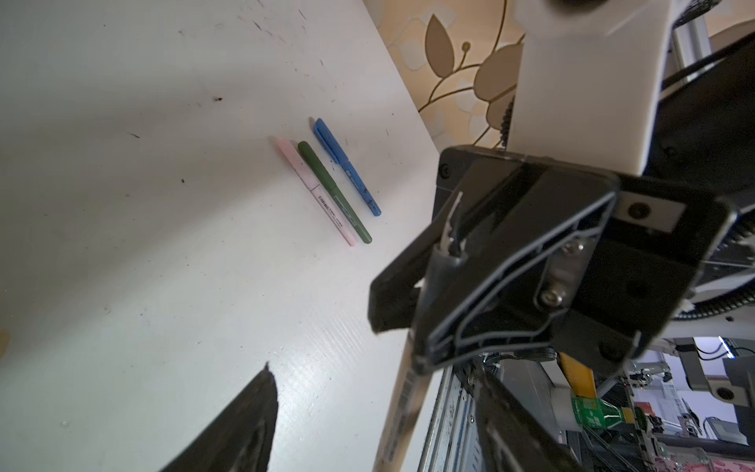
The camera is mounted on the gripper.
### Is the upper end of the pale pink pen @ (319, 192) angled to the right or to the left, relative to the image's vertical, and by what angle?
36 degrees left.

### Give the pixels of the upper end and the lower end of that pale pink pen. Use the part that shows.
(277, 134) and (356, 244)

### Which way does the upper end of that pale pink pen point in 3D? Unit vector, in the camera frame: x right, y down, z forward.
(-0.57, -0.78, -0.25)

